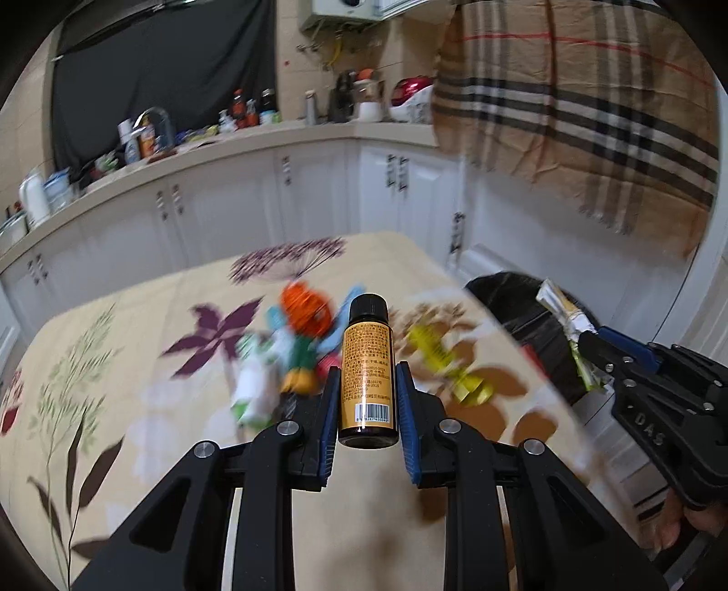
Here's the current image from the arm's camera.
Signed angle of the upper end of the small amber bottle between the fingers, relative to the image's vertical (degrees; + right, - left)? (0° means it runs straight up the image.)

0

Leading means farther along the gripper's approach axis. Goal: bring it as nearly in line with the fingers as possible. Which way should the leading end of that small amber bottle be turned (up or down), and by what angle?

Turn it 30° down.

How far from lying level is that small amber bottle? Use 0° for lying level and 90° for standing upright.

7°.

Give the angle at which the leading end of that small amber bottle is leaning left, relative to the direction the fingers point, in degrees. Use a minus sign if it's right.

0

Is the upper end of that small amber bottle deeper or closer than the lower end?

Deeper.

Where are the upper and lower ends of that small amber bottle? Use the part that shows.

[367, 293] and [367, 449]

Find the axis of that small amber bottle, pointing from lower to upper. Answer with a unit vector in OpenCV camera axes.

x=0.01, y=-0.69, z=0.73

